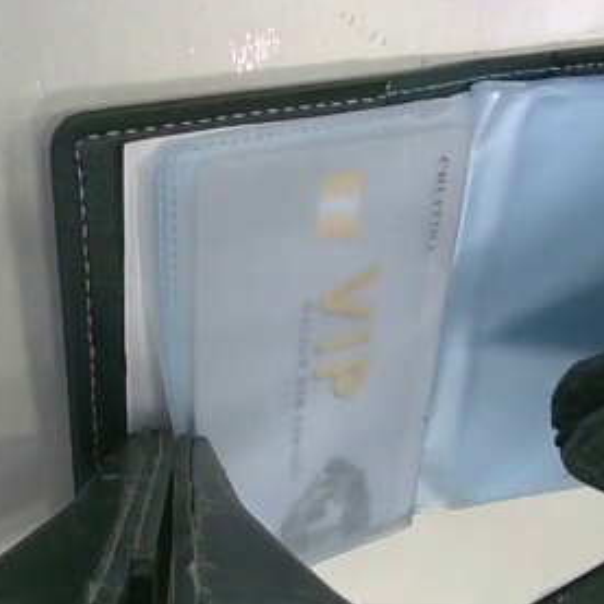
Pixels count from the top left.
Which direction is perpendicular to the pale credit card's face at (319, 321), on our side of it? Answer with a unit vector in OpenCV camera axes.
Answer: [0.58, 0.39, -0.72]
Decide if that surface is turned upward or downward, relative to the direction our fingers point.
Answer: up
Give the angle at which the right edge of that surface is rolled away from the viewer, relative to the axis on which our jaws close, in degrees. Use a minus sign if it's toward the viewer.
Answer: 30
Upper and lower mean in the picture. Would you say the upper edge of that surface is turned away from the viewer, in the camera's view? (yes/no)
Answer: no
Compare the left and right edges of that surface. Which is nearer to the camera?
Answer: left
